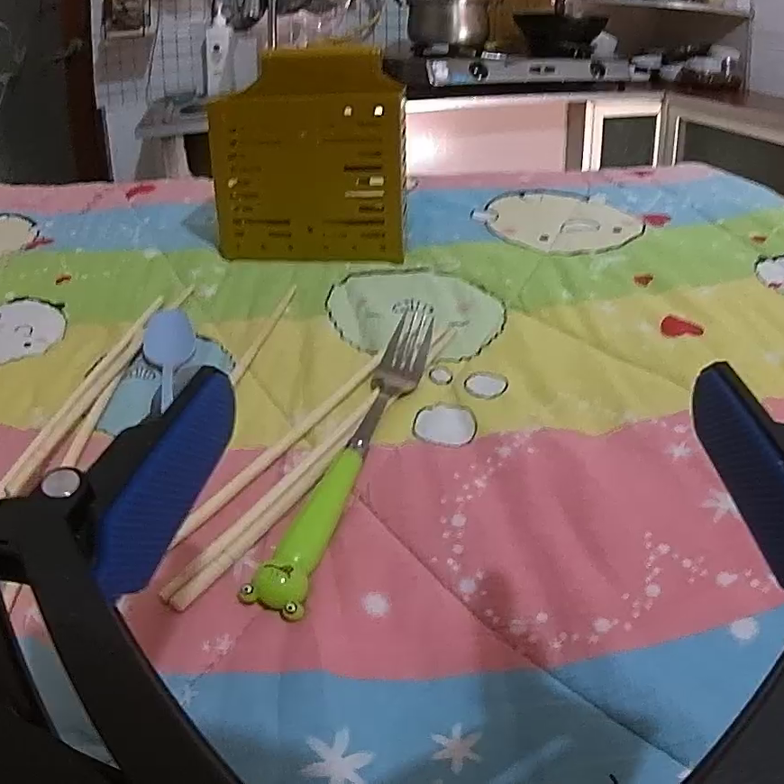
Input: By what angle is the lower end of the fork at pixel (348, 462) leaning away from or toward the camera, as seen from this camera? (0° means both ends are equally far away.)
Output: toward the camera by 47 degrees
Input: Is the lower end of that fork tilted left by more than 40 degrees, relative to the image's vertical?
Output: no
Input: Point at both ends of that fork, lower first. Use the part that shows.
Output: (264, 613) and (432, 307)
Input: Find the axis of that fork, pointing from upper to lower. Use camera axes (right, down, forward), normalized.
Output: [-0.30, 0.56, -0.77]
